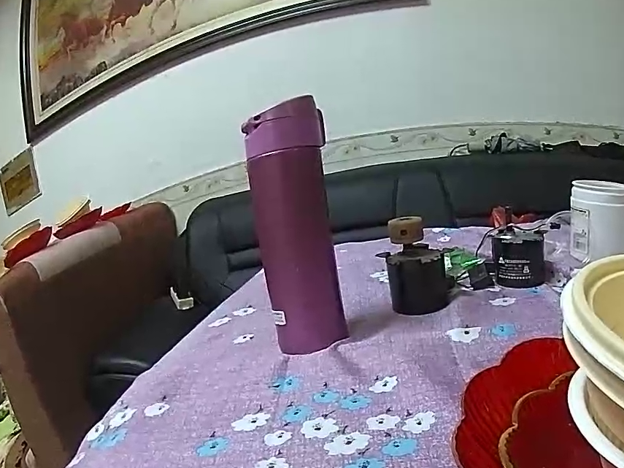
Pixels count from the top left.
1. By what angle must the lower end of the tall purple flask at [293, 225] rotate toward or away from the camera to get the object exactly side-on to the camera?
turn it 1 degree toward the camera
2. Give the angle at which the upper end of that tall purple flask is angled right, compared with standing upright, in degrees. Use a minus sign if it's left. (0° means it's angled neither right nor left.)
3
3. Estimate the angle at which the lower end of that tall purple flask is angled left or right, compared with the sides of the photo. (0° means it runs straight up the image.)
8 degrees right
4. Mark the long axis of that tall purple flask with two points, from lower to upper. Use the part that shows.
[313, 352] and [279, 99]
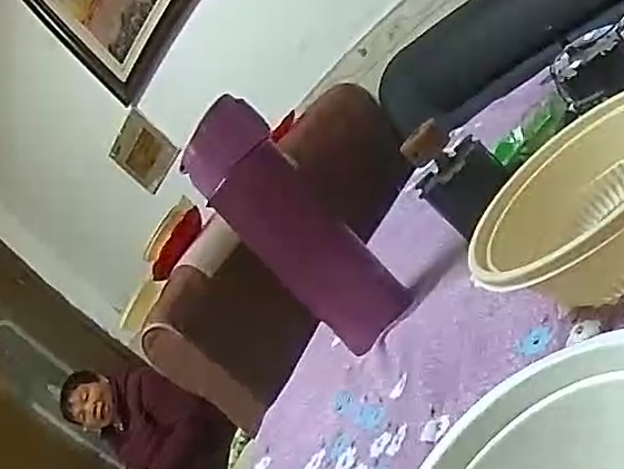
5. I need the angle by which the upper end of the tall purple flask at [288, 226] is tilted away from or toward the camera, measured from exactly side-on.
0 degrees
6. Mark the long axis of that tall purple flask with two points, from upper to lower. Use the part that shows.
[195, 120] and [387, 331]
